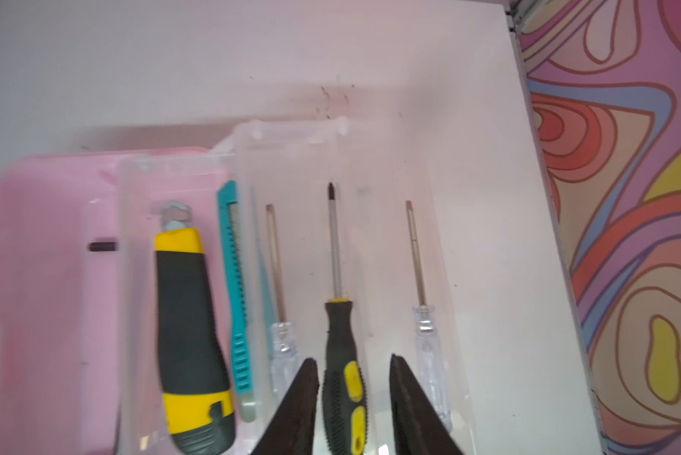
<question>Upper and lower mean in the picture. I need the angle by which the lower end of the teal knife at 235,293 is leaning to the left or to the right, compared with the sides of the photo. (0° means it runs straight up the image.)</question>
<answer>Right by 5°.</answer>
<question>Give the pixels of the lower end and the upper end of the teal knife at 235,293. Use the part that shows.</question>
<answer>247,423 and 225,180</answer>
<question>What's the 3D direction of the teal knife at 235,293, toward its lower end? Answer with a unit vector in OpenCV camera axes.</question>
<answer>(0.16, 0.97, -0.17)</answer>
